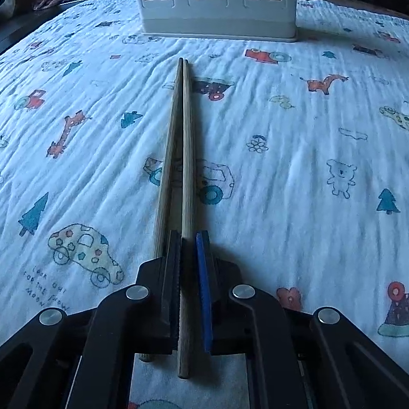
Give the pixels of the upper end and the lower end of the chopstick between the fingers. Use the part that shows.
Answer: (187, 60) and (187, 378)
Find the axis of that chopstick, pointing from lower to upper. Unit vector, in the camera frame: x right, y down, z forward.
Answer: (-0.04, -0.84, 0.54)
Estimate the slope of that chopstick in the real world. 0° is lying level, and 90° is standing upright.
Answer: 1 deg
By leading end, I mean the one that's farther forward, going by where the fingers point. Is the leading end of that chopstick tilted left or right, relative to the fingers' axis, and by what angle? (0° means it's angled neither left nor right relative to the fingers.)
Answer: 1 deg right
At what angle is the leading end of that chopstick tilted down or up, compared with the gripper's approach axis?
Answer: 35 deg up
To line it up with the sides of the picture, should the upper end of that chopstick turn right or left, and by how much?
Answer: 0 deg
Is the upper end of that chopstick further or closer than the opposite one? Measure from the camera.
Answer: further
